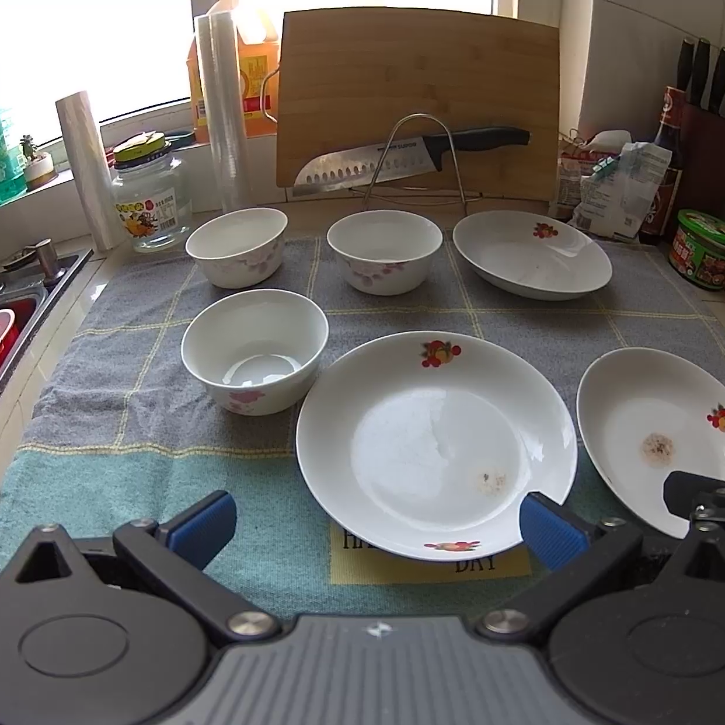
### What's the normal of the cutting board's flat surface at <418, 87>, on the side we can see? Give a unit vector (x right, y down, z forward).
[-0.08, 0.38, -0.92]

